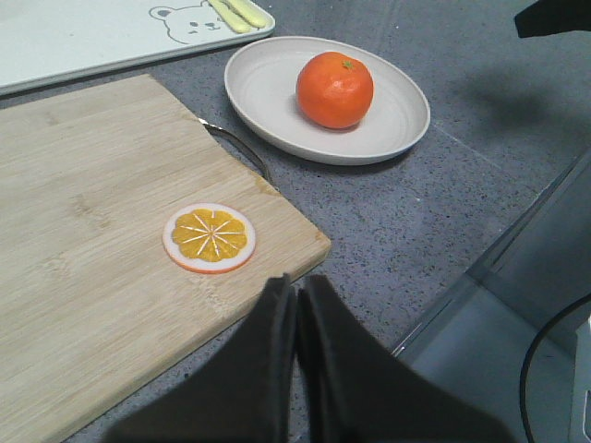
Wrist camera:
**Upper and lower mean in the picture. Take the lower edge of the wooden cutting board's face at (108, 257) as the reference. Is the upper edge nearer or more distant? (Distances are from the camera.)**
more distant

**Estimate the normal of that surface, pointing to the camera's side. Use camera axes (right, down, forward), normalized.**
x=0.16, y=-0.66, z=-0.74

